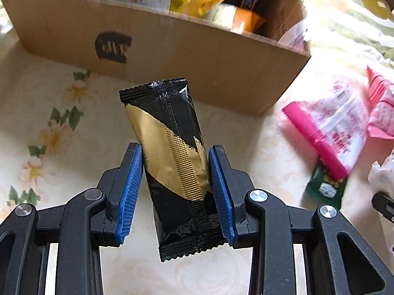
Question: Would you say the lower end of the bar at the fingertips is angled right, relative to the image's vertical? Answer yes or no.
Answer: yes

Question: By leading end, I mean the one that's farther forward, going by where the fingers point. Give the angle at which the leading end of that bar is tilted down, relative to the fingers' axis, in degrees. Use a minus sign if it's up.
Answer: -49

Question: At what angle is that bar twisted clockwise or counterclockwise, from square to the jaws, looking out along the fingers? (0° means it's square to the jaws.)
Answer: counterclockwise by 15°

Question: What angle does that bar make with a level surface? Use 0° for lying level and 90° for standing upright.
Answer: 6°

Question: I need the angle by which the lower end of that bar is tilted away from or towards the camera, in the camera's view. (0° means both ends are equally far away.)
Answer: towards by 7°

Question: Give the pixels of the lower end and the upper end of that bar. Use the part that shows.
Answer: (194, 255) and (158, 80)

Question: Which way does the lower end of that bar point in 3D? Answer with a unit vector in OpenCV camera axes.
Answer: (0.22, 0.96, -0.18)

